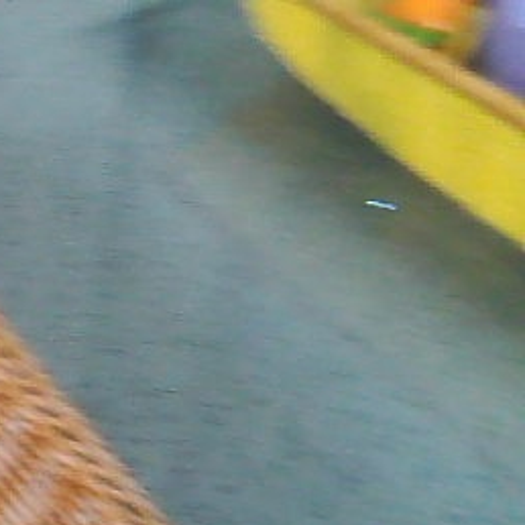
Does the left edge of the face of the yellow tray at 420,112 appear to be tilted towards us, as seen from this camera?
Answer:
no
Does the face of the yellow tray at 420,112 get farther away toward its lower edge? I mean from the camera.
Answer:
yes
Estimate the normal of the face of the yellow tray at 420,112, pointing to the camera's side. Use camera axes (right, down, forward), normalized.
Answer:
(-0.80, 0.41, -0.44)
